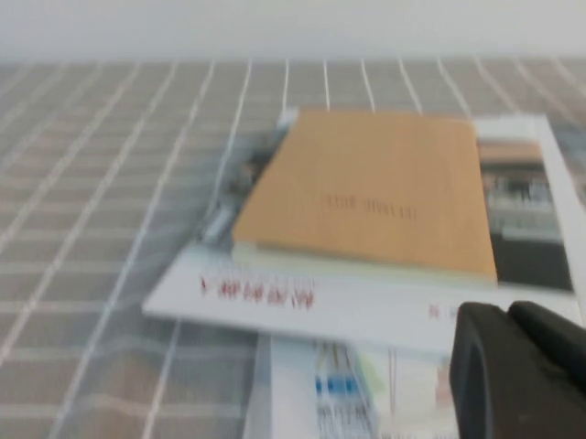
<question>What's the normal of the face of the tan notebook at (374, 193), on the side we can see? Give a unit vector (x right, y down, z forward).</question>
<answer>[0.01, -0.83, -0.56]</answer>
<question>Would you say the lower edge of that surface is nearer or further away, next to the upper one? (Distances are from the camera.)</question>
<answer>Nearer</answer>
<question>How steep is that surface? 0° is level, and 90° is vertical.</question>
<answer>2 deg</answer>
